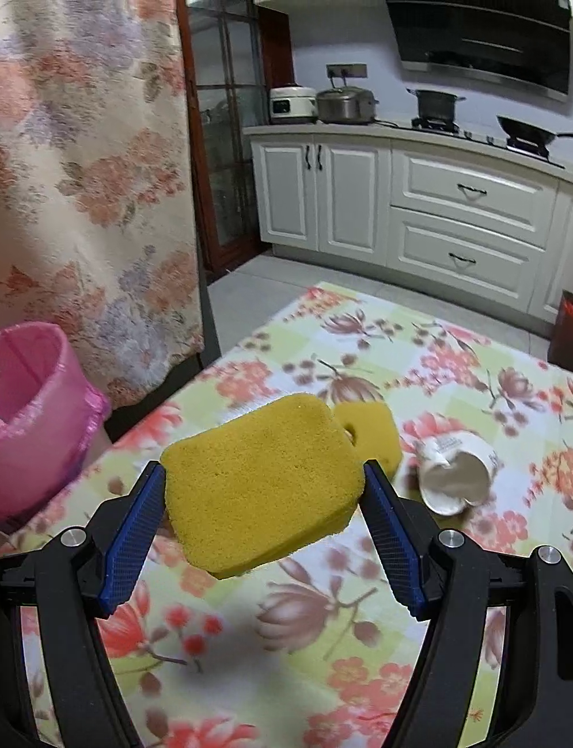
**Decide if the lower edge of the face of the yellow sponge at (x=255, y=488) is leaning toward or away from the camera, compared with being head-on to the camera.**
Toward the camera.

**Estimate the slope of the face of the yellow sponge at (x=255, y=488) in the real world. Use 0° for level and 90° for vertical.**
14 degrees.

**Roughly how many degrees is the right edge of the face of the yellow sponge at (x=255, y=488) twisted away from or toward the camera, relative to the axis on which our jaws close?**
4 degrees toward the camera.

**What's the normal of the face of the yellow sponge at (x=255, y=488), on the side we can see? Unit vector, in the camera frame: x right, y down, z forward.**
[-0.02, -0.57, -0.82]

